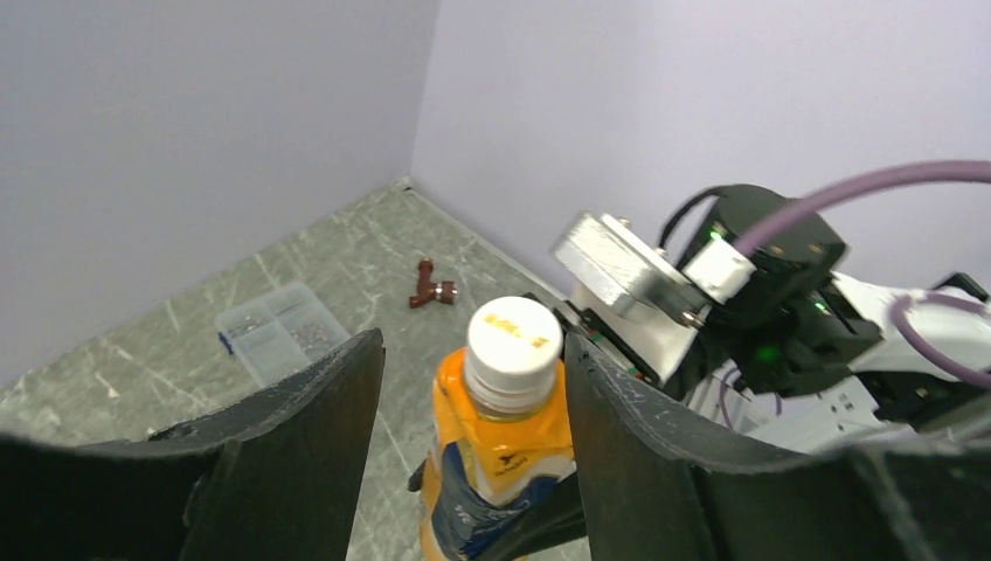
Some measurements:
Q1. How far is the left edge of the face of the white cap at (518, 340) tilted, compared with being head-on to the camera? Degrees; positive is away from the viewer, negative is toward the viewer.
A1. -6

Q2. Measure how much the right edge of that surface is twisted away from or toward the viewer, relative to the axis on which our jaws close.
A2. away by 3°

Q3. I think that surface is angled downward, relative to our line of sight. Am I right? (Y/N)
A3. N

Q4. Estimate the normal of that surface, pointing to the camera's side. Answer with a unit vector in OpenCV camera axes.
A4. x=0.05, y=-0.56, z=-0.83

